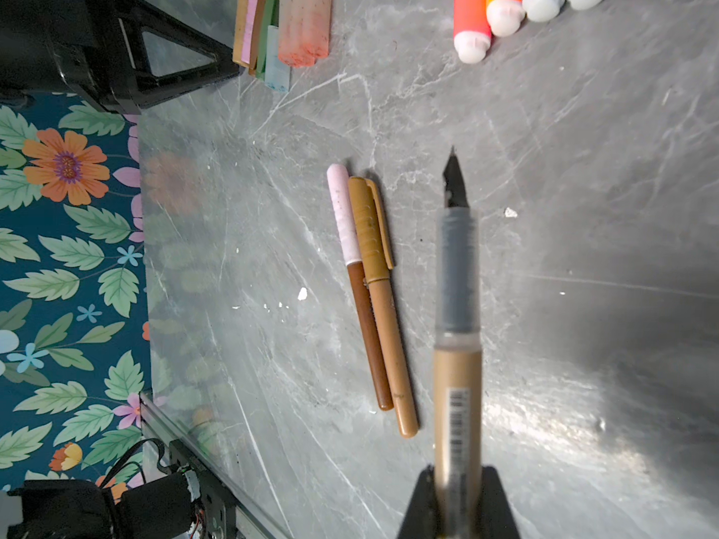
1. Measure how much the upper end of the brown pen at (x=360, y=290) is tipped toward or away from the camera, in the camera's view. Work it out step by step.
Ends: upper (x=332, y=164); lower (x=387, y=410)
Axis, lower to upper (right, down, forward): (-0.21, -0.95, 0.22)
Result: 11° away.
